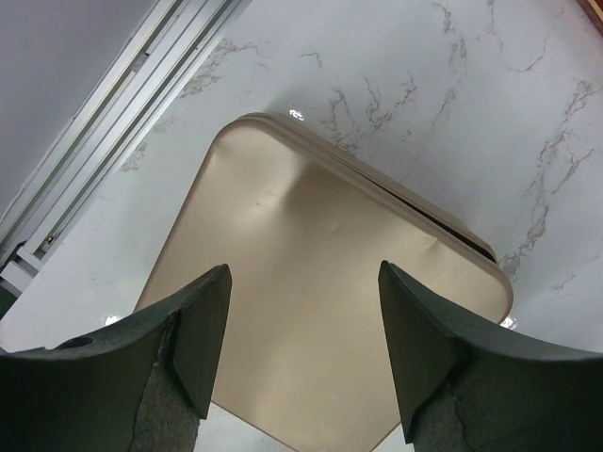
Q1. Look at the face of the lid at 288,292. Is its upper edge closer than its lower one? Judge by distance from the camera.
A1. Yes

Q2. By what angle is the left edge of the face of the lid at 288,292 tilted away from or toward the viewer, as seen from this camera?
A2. Away from the viewer by 7°

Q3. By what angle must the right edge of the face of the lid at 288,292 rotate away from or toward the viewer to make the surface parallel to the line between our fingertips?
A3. Turn it away from the viewer by 4°

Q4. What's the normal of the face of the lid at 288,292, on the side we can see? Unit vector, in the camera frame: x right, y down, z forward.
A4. (-0.08, 0.29, -0.95)

